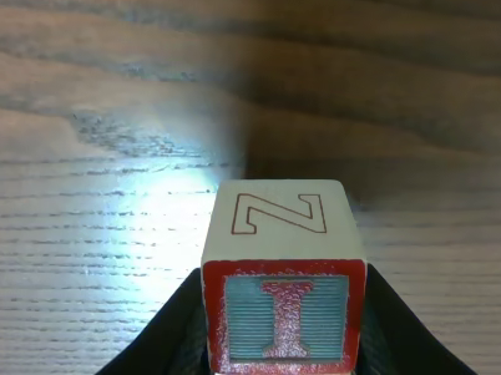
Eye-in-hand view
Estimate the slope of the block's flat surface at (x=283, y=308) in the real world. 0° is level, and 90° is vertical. 4°.
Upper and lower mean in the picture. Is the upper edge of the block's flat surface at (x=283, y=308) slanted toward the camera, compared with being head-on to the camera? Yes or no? Yes.
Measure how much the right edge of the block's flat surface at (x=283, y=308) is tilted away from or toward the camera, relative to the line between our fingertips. Away by 1°.
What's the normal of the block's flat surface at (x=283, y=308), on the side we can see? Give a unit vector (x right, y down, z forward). x=-0.05, y=0.32, z=-0.95
